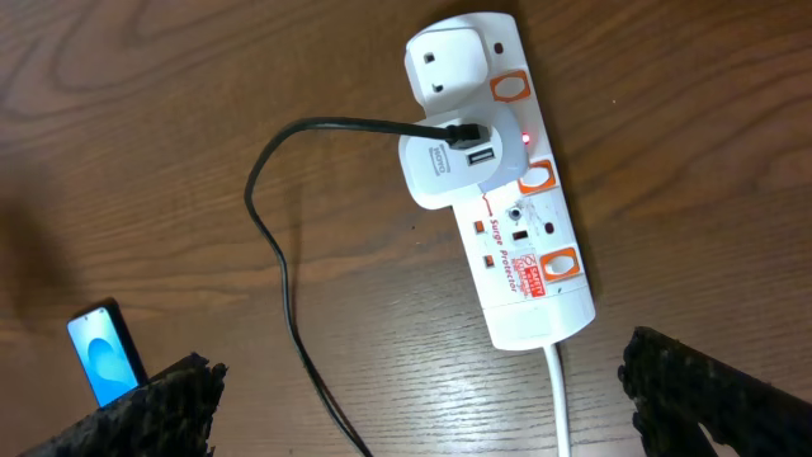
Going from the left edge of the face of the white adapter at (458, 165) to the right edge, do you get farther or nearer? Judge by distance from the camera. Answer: nearer
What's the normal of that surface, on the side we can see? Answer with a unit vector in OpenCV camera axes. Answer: (-0.28, 0.19, -0.94)
